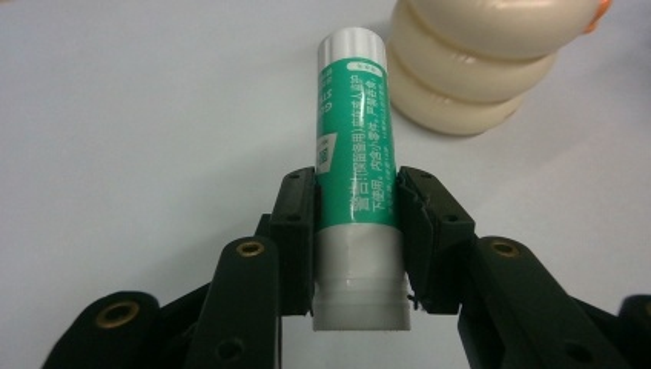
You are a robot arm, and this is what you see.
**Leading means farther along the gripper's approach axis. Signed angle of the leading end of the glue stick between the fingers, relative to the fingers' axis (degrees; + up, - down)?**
46

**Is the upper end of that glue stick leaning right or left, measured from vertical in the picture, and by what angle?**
2° left

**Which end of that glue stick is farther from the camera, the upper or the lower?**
upper

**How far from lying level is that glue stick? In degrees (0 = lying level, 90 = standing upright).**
2°

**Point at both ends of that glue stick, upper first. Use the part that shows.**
<351, 27> and <361, 329>

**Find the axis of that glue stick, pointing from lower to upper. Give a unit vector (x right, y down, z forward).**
x=0.01, y=-0.90, z=0.44

